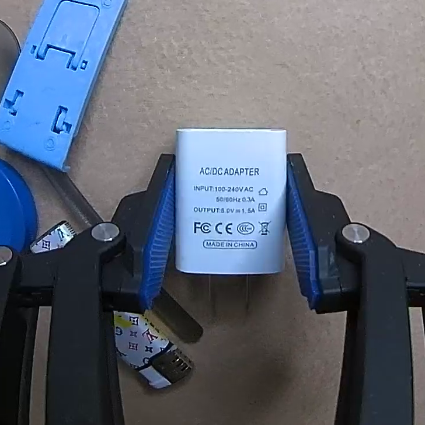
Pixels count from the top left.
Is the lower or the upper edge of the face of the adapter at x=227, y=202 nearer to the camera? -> the upper edge
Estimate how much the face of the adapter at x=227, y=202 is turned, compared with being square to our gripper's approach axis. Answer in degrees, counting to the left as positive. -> 1
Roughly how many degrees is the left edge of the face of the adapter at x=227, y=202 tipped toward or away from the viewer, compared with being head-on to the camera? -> away from the viewer by 1°
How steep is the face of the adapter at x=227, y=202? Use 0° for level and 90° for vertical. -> 1°
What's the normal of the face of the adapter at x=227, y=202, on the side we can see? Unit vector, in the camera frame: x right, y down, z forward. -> [-0.06, 0.20, -0.98]
